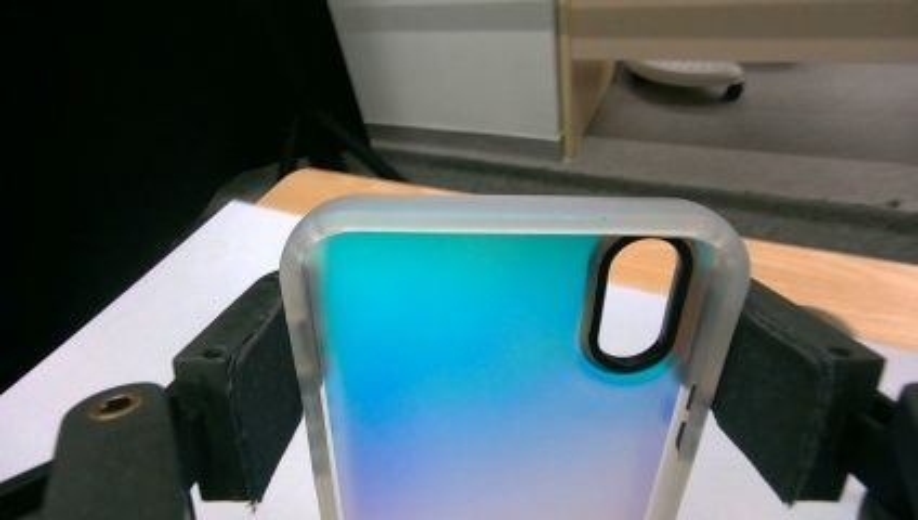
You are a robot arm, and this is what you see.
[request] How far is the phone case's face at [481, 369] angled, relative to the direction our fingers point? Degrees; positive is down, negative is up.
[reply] 6
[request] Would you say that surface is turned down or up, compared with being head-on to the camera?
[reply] down
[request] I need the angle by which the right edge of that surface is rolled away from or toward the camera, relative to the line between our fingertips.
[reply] away from the camera by 2 degrees
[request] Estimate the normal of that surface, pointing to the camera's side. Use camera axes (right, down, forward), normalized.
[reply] [0.05, 0.40, -0.91]
